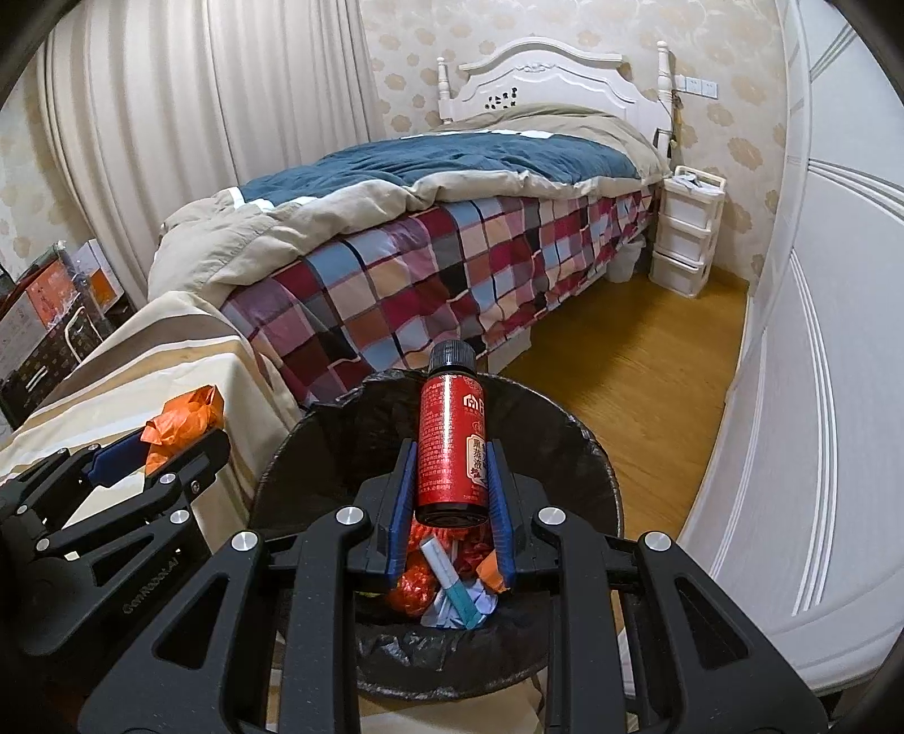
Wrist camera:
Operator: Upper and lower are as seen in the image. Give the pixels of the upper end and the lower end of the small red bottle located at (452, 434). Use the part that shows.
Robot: (456, 340) and (448, 527)
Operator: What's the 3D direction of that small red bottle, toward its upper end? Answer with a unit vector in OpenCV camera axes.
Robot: [0.04, -0.74, 0.67]
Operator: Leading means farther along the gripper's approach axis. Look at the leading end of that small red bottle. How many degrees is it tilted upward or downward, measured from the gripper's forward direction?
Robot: Up by 33 degrees
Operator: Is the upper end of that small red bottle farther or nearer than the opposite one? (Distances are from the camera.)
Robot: Farther
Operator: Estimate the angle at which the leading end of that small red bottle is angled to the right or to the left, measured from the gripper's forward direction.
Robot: Right by 2 degrees
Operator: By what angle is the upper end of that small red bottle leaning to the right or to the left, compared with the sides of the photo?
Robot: Right by 2 degrees
